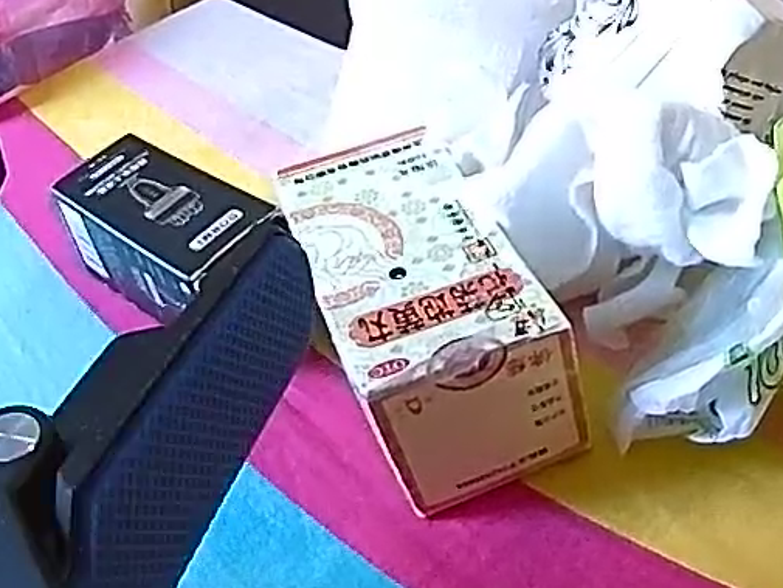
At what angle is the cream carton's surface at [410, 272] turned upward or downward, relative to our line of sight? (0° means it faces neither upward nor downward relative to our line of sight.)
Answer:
48 degrees up
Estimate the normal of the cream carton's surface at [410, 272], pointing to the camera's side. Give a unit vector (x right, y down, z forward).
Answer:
(-0.19, -0.72, -0.67)
